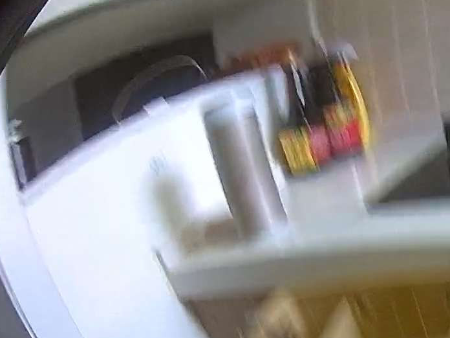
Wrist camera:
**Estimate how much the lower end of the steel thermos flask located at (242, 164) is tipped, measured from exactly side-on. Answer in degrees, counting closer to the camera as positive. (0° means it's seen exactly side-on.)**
-7

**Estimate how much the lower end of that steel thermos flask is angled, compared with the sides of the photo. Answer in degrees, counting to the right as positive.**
17

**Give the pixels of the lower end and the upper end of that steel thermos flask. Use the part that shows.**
(266, 234) and (224, 94)

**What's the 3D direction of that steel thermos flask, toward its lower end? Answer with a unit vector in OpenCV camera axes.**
(0.38, 0.92, 0.10)

